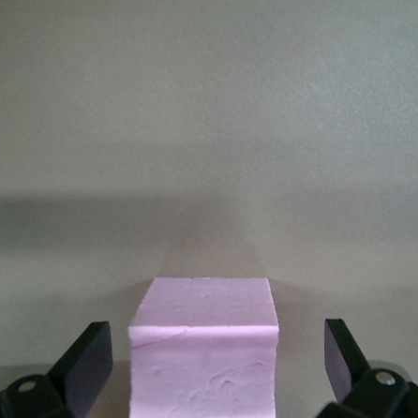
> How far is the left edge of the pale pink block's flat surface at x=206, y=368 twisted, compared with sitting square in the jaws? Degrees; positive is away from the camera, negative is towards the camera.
-2
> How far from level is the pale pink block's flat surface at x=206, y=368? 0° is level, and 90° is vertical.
2°
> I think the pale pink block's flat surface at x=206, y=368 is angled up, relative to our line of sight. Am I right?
No
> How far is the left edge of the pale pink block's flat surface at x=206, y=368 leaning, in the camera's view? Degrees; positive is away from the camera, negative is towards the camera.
3
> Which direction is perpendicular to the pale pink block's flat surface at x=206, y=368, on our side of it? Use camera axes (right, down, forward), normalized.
(-0.05, 0.10, -0.99)
